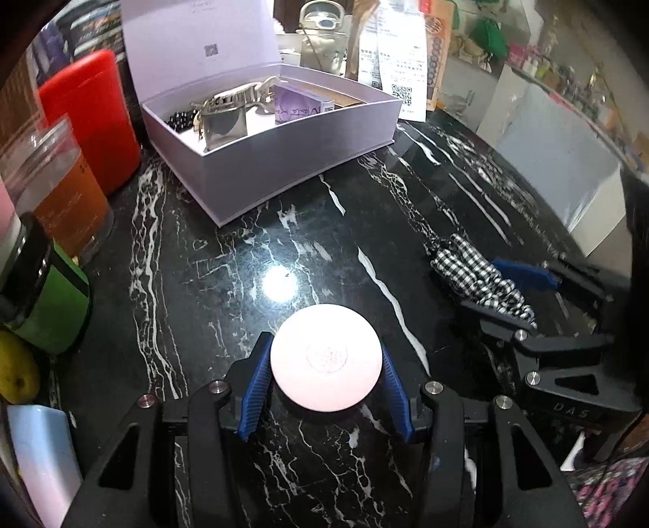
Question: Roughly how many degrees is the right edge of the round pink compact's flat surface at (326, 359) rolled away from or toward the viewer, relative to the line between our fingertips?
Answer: 2° away.

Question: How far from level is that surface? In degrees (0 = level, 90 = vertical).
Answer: 7°.

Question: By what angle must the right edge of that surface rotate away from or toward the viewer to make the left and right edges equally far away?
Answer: Turn it 3° toward the viewer.

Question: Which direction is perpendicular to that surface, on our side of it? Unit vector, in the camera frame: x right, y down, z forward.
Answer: [0.05, -0.47, -0.88]

